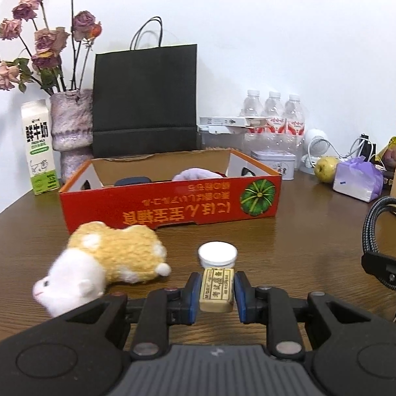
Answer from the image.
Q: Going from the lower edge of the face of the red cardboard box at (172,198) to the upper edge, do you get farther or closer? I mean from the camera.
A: closer
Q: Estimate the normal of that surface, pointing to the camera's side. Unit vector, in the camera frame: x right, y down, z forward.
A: (0.22, 0.39, -0.89)
